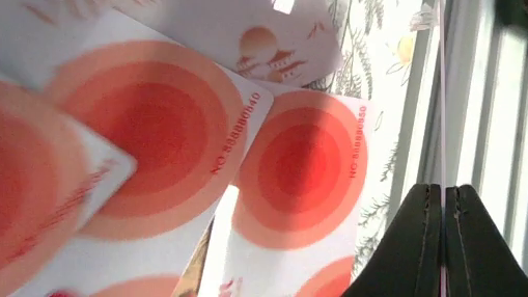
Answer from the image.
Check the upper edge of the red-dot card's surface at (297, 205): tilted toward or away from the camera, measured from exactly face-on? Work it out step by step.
Normal (right, down, forward): [0.40, 0.13, -0.91]
Result: toward the camera
